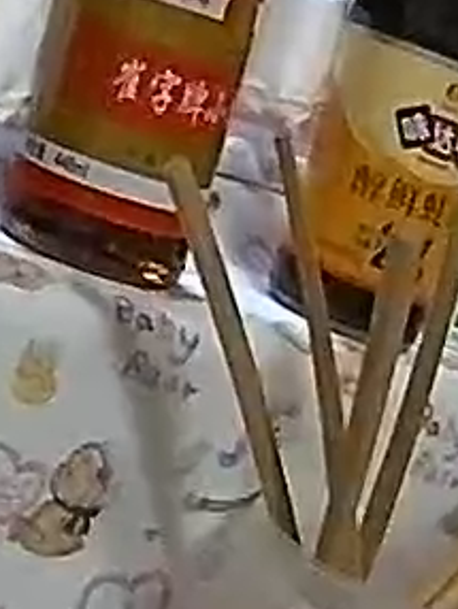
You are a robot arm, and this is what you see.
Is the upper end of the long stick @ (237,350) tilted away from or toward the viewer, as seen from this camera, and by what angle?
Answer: toward by 30°
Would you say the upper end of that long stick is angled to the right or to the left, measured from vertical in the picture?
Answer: left
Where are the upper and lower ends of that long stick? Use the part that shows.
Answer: (176,159) and (289,544)
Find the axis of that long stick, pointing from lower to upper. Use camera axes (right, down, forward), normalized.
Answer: (-0.27, -0.85, -0.45)
